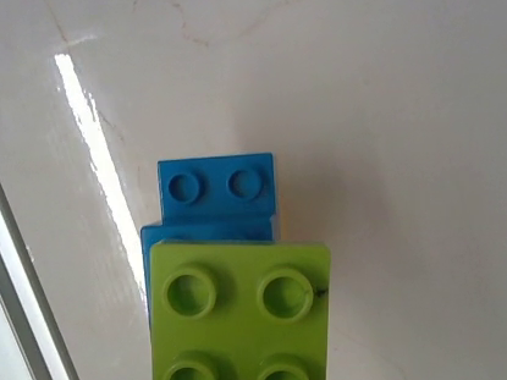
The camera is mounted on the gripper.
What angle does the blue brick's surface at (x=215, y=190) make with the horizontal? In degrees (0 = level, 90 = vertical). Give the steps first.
Normal (right, down, forward): x=-0.01, y=0.11, z=-0.99
Up: x=-0.10, y=0.04, z=-0.99
Result: 7°

